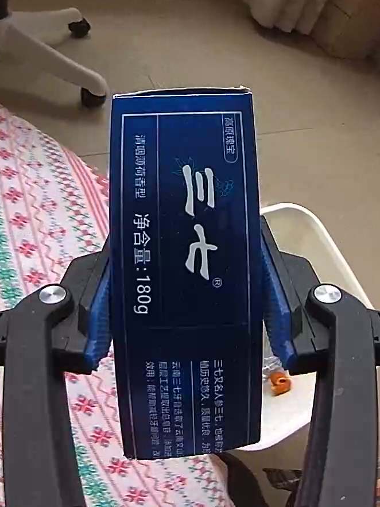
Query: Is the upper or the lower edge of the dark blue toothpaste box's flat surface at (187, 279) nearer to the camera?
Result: The upper edge.
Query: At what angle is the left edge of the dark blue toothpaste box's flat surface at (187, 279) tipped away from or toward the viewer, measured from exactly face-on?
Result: 1° toward the viewer.
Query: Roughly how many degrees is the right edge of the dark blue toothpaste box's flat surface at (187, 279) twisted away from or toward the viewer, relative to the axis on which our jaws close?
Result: 1° away from the viewer.
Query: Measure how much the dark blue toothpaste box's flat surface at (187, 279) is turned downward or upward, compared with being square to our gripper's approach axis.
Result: 28° upward.
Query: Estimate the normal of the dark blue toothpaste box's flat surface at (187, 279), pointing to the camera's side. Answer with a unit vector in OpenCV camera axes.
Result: x=0.03, y=0.09, z=-1.00
